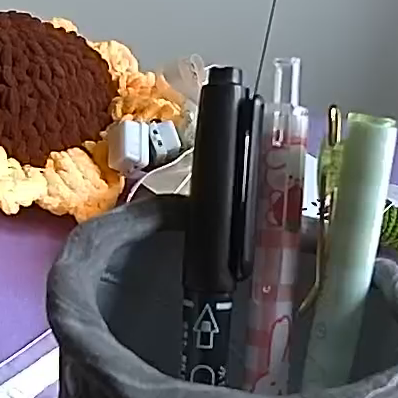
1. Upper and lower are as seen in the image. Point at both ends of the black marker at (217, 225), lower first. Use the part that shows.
(201, 384) and (233, 67)
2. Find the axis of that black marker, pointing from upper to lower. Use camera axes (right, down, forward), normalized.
(-0.10, 1.00, 0.01)
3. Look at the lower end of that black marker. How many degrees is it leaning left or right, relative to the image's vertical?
6° left
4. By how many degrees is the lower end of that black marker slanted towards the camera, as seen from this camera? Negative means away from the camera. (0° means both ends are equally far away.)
-3
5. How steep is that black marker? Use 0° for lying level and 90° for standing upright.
64°
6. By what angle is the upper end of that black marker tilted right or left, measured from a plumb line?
7° left
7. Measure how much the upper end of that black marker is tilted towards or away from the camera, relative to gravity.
26° away
